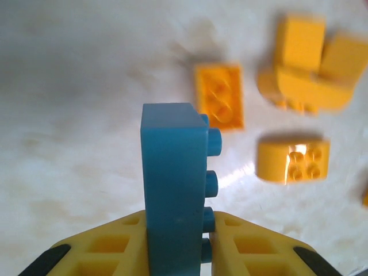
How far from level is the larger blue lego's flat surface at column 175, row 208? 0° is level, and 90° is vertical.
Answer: 7°
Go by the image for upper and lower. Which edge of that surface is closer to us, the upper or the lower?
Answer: upper
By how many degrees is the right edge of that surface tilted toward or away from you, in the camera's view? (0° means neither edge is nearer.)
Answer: 3° away
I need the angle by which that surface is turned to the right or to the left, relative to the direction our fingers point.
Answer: 4° right
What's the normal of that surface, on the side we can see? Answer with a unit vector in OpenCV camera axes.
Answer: (0.08, 0.28, -0.96)
